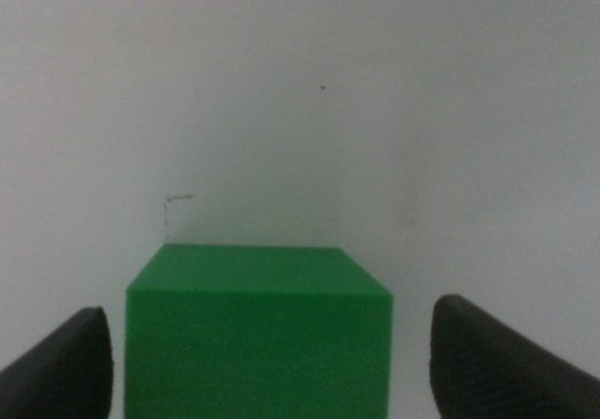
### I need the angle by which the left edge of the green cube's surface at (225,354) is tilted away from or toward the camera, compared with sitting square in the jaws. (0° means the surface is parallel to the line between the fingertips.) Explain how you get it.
Normal (right, down, forward): [0.14, -0.03, -0.99]
Line between the fingertips: [1.00, -0.04, 0.07]
Result: 4° toward.

